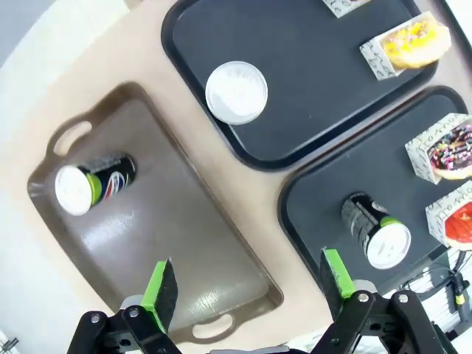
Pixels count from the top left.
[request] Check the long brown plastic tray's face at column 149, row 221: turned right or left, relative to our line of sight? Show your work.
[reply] Normal (right, down, forward): [-0.07, 0.24, -0.97]
Result: Left
